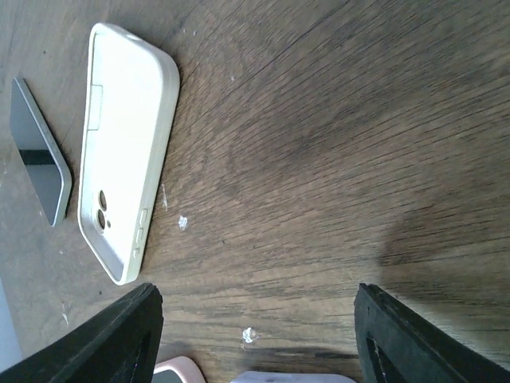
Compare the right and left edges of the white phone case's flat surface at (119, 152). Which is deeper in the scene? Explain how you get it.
Normal (right, down, forward): x=-0.65, y=0.18, z=-0.74
Result: The left edge.
